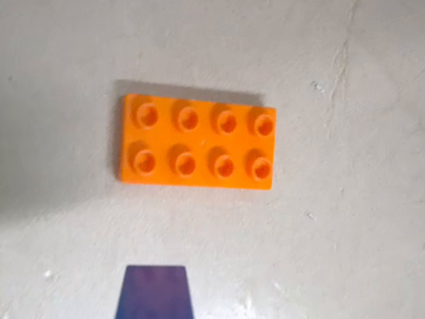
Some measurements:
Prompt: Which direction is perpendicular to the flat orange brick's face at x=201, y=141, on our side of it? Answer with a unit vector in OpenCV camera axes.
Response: x=0.36, y=-0.06, z=-0.93

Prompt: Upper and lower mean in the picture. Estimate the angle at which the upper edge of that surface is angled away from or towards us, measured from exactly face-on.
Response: 6° away

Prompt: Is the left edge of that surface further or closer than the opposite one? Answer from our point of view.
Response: closer

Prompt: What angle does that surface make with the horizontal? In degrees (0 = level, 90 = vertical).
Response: 5°

